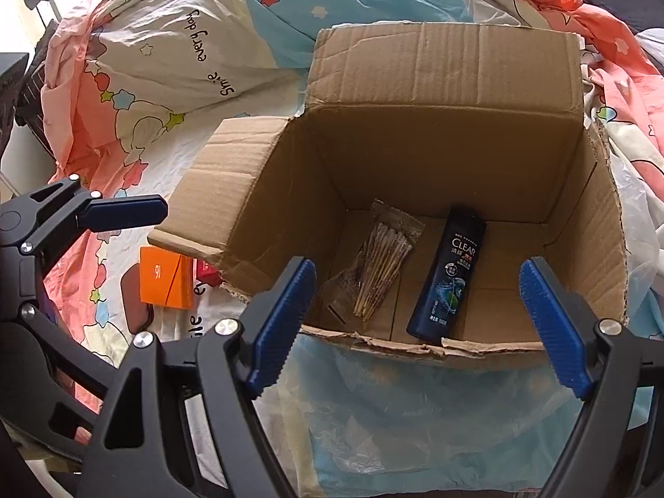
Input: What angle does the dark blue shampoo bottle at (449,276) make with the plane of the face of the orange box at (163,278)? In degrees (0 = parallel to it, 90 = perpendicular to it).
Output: 17°
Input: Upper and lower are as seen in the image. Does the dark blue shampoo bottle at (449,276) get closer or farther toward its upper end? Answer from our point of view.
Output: farther
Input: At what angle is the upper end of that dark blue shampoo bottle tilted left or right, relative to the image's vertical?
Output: right by 20°
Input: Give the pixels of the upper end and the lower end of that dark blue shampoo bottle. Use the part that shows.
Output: (472,208) and (423,342)
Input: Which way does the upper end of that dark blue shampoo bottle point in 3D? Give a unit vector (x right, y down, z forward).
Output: x=0.46, y=-0.86, z=0.23
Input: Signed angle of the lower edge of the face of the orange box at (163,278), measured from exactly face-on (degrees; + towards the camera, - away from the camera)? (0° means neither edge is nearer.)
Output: 5
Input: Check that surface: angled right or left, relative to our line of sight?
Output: left
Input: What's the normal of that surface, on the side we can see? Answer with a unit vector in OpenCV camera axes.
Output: x=-0.37, y=-0.10, z=-0.92
